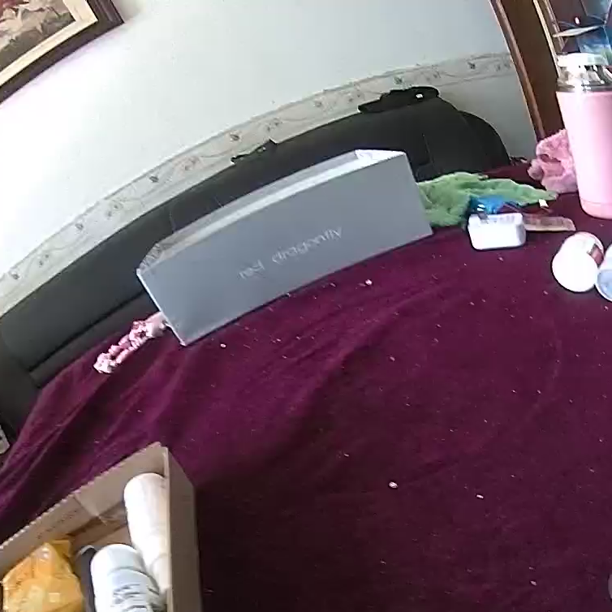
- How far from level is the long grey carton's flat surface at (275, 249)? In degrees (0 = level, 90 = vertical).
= 90 degrees.
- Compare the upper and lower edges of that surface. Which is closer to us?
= Upper.
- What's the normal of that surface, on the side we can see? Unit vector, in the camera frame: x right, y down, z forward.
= x=0.16, y=0.31, z=-0.94
